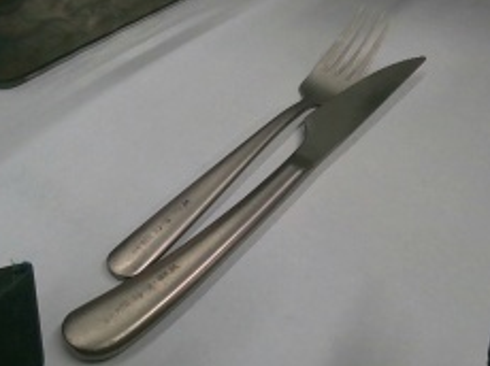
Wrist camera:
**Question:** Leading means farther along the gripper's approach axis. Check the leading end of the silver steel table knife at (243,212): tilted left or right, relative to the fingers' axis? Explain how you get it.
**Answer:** Ends: right (414,49); left (85,364)
Axis, left to right (right, down, forward): [0.57, -0.51, 0.64]
Fingers: [-0.04, -0.16, 0.99]
Result: Right.

